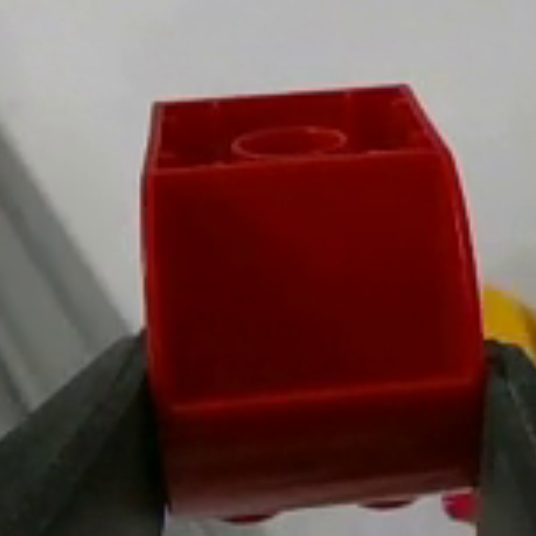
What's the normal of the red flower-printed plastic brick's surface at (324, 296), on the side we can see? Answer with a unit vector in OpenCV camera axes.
[-0.01, -0.27, -0.96]
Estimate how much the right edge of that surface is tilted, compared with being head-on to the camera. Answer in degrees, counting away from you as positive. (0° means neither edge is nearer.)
2
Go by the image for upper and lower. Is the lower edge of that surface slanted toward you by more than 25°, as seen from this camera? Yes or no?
No.
